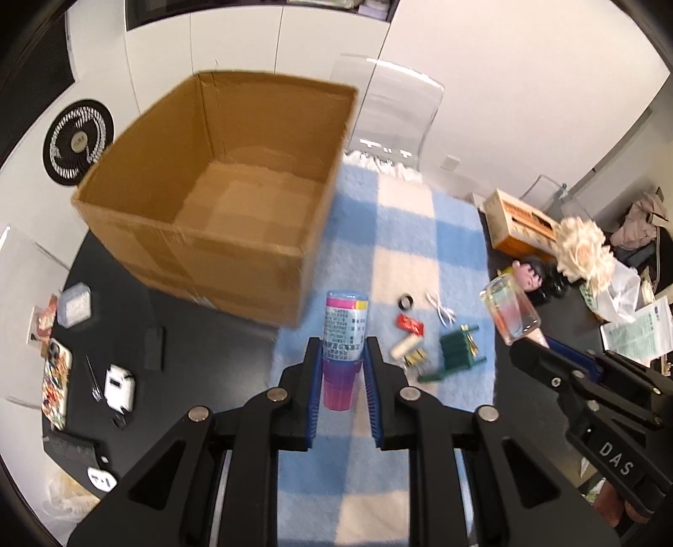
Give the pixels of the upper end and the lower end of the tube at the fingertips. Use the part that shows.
[346, 291] and [336, 411]
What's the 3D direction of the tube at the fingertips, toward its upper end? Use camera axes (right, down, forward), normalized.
x=0.07, y=-0.99, z=-0.15
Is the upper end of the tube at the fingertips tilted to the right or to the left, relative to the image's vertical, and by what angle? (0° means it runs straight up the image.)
5° right
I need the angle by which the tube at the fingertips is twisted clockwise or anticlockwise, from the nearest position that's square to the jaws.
4° clockwise
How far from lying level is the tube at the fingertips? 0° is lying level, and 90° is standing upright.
33°
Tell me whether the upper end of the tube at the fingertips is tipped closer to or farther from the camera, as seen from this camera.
Closer
